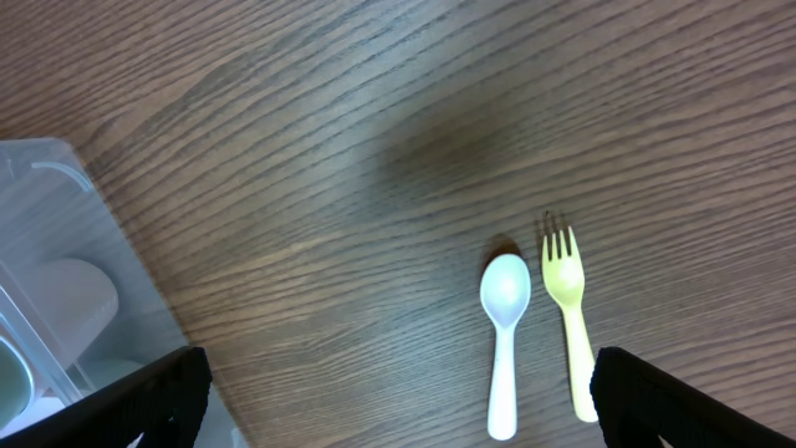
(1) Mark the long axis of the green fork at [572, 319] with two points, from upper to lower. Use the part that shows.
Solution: [554, 229] and [591, 421]
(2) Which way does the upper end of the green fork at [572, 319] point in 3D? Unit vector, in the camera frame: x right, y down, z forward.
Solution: [-0.29, -0.91, -0.29]
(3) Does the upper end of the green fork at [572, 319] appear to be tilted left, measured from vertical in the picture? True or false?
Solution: true
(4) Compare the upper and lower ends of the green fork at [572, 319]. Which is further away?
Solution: lower
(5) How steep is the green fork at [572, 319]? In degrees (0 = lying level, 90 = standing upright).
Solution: 1 degree
